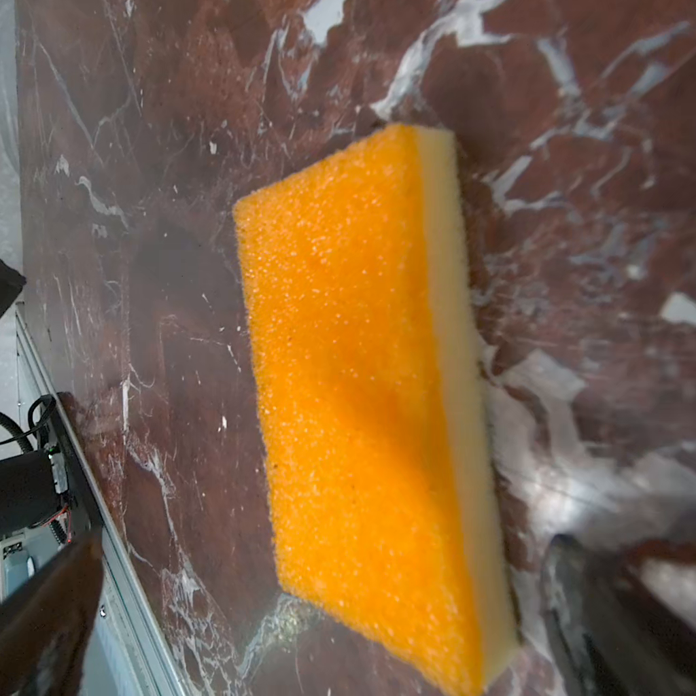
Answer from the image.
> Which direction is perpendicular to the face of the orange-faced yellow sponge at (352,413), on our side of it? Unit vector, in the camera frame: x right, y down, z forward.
[-0.69, 0.16, -0.71]
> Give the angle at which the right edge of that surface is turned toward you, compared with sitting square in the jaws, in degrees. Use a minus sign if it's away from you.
48
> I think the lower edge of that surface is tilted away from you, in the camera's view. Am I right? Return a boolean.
true
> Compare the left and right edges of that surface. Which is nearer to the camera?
the right edge
